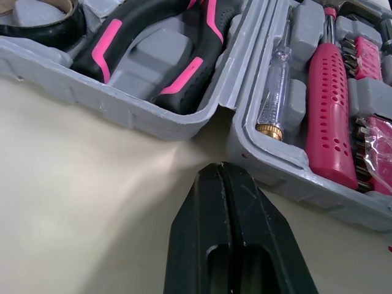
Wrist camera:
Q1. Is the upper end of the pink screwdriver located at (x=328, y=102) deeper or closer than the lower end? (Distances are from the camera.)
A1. Deeper.

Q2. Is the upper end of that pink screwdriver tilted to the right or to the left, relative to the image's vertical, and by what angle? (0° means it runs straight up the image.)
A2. Left by 1 deg.

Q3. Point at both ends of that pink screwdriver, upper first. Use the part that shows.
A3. (x=326, y=8) and (x=329, y=188)

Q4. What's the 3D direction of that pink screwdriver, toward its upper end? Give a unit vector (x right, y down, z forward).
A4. [0.30, -0.78, 0.56]

